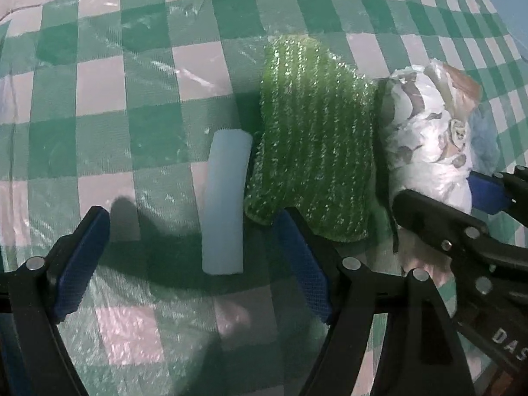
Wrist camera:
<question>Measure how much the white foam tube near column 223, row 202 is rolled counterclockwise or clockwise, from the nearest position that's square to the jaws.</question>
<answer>4° clockwise</answer>
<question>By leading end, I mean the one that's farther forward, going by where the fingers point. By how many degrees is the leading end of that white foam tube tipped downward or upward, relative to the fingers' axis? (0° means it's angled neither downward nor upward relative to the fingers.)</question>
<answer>63° upward</answer>
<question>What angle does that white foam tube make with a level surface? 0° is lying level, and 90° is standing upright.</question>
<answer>6°</answer>
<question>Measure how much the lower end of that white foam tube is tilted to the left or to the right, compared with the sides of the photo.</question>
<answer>4° to the left</answer>
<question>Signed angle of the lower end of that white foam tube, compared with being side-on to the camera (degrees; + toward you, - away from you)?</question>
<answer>-2</answer>
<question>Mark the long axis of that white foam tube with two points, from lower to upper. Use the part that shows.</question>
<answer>column 218, row 275 and column 227, row 129</answer>
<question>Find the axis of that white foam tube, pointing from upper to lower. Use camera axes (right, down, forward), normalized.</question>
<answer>x=-0.04, y=1.00, z=0.01</answer>
